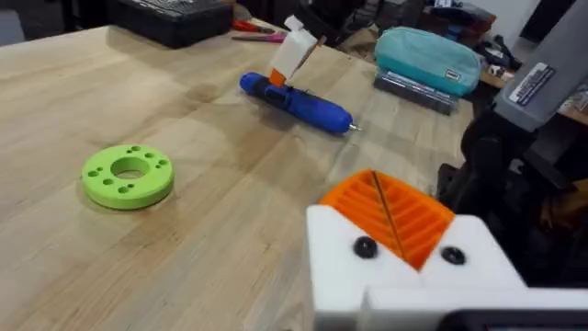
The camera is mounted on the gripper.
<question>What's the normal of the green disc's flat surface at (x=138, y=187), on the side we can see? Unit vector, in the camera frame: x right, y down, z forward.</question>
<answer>x=0.24, y=-0.77, z=-0.60</answer>
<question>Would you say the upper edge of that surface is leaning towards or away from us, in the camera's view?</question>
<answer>Away</answer>
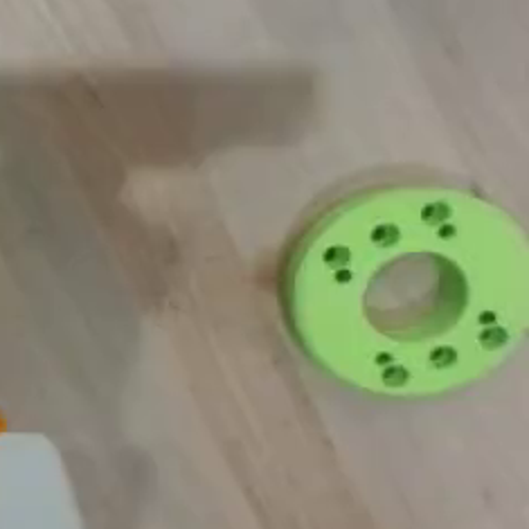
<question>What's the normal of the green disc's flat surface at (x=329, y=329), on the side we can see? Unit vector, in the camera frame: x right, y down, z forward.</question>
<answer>x=0.27, y=0.18, z=-0.94</answer>
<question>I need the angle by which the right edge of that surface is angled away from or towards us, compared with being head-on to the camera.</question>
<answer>20° away</answer>
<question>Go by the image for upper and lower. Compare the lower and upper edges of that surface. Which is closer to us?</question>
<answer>Upper</answer>
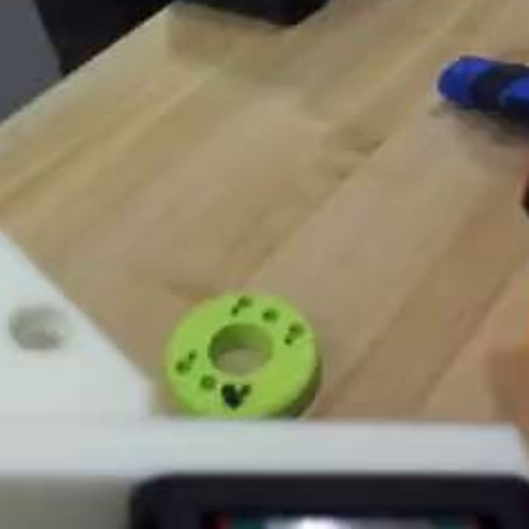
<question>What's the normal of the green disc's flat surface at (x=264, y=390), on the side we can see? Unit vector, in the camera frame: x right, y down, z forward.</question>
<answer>x=-0.12, y=-0.69, z=-0.72</answer>
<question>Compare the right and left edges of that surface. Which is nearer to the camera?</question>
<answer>Right</answer>
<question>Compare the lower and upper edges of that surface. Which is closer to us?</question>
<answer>Lower</answer>
